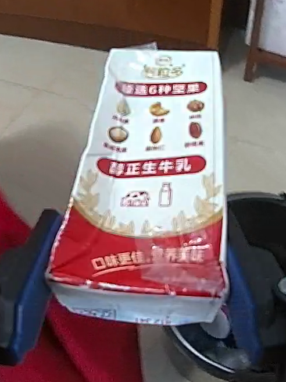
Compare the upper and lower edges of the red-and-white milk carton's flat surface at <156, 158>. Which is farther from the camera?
the upper edge

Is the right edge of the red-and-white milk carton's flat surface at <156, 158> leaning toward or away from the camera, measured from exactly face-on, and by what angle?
7 degrees toward the camera

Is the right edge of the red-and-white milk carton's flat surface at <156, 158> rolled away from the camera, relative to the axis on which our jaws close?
no

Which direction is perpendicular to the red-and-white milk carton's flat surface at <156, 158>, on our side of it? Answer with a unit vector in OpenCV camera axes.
(-0.12, -0.52, -0.84)

